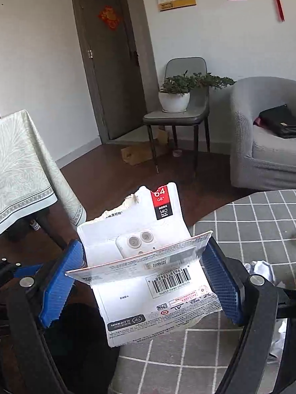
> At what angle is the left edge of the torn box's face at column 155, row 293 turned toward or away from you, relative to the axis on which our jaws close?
toward by 3 degrees
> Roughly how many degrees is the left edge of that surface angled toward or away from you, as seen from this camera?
toward by 7 degrees
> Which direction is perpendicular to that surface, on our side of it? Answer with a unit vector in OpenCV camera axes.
x=0.08, y=-0.46, z=-0.88
